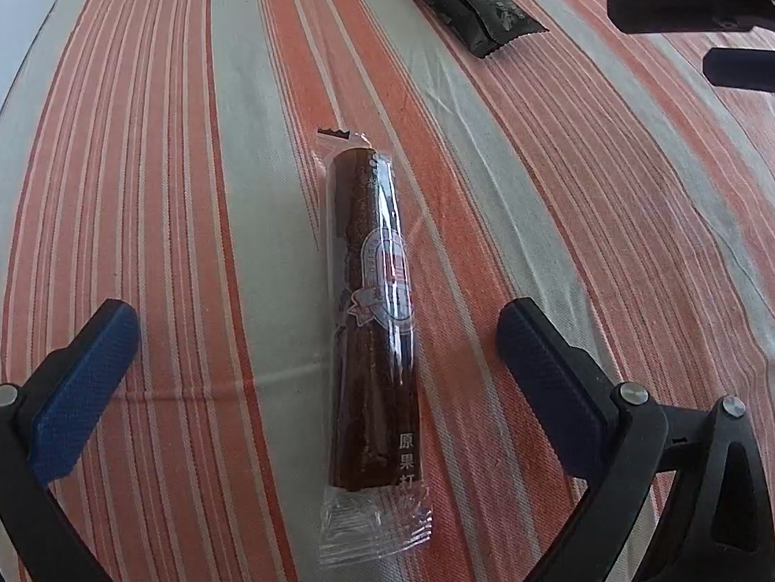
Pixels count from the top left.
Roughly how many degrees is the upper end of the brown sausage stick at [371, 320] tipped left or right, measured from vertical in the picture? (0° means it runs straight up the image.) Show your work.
Ends: upper [360, 147]; lower [376, 490]
Result: 3 degrees left
